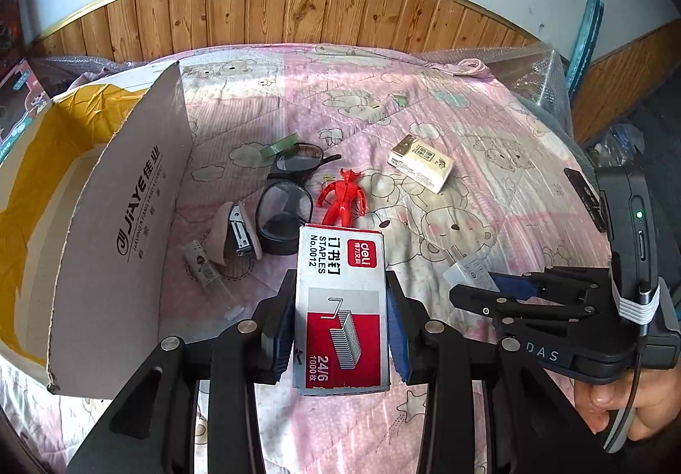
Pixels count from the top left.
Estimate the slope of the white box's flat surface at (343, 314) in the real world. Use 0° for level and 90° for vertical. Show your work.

Normal (right, down, forward): (0.20, -0.41, -0.89)
Up: (0.15, -0.52, -0.84)
Result: 7°

